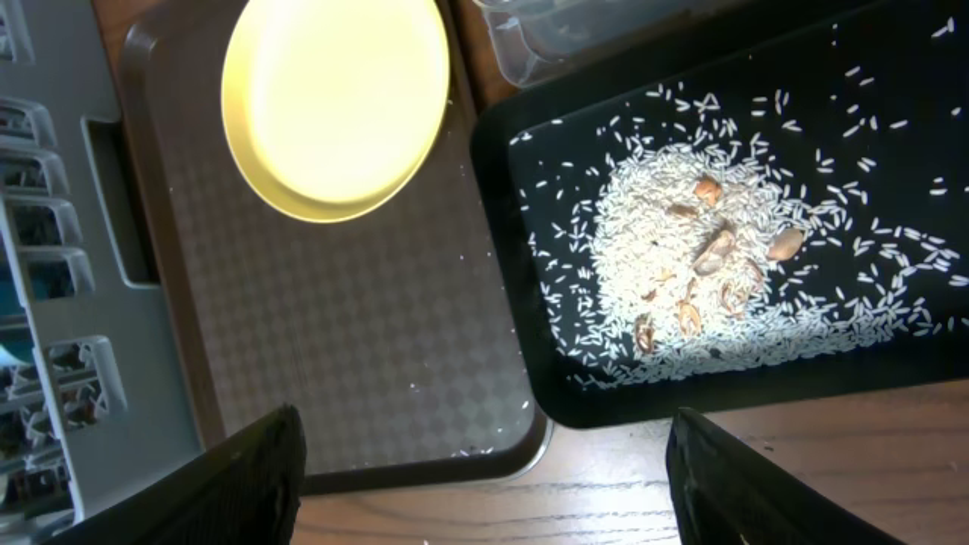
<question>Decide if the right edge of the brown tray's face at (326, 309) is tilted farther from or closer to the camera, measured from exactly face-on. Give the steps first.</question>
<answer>Normal (right, down, forward): x=-0.34, y=0.07, z=-0.94
Result: Closer to the camera</answer>
